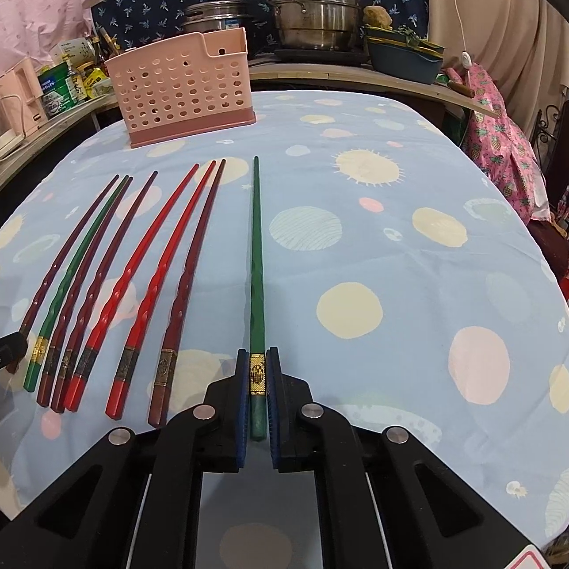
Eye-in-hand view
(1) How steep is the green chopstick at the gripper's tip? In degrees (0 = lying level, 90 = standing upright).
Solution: 3°
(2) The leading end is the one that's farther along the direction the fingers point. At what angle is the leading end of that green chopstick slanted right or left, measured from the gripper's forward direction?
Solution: left by 1°
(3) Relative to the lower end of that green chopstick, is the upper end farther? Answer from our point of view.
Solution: yes
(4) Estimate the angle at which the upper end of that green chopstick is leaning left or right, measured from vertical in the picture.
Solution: 0°
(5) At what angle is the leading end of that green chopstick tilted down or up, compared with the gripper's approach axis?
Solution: up by 36°
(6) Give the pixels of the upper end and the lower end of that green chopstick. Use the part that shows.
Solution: column 256, row 156 and column 258, row 440
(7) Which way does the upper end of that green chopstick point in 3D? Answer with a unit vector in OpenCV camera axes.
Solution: x=-0.07, y=-0.76, z=0.65
